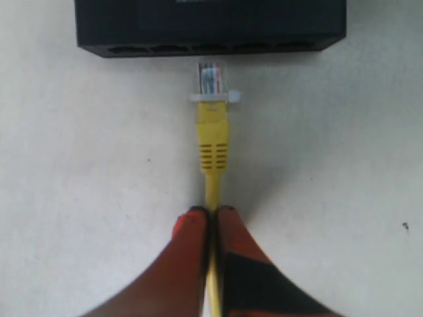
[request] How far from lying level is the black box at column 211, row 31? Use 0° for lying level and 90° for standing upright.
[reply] 1°.
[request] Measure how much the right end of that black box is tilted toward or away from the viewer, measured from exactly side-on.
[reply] 3° toward.
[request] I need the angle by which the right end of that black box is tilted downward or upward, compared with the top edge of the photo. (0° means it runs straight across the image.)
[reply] 1° up.
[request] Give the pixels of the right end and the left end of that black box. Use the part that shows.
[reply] column 346, row 28 and column 76, row 32
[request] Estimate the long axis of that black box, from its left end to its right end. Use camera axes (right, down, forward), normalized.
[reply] [1.00, 0.00, -0.04]
